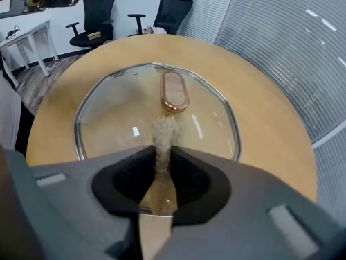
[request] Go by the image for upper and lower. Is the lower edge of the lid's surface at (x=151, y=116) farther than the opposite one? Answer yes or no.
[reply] no
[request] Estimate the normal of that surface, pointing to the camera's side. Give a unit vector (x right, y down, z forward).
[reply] (0.25, -0.39, -0.89)
